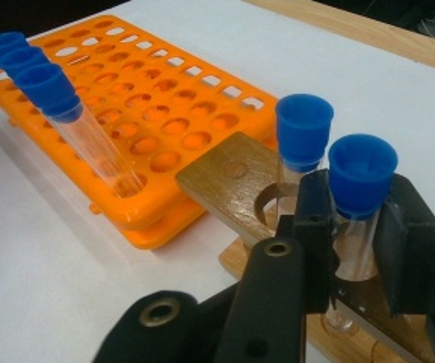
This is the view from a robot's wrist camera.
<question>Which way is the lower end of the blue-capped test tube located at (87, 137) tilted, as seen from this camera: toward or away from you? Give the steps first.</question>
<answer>Ends: lower (134, 194); upper (28, 68)
Axis, upper to lower (right, down, forward): [0.26, 0.60, 0.76]
Result: away</answer>
